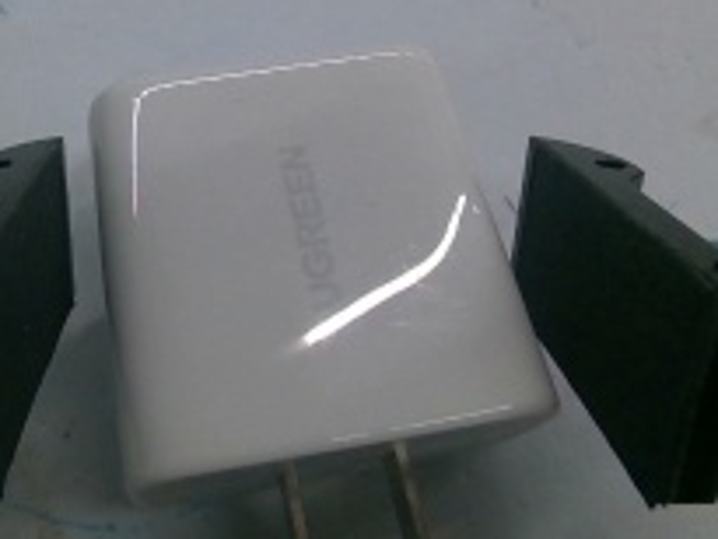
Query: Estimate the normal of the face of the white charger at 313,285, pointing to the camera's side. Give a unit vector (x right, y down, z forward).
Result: [0.17, -0.32, -0.93]
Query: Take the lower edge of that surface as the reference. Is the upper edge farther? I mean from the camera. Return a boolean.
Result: true
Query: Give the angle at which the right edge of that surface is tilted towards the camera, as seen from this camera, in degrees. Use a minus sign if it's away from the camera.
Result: -7
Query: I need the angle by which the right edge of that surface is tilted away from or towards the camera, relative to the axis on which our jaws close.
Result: 1° away from the camera
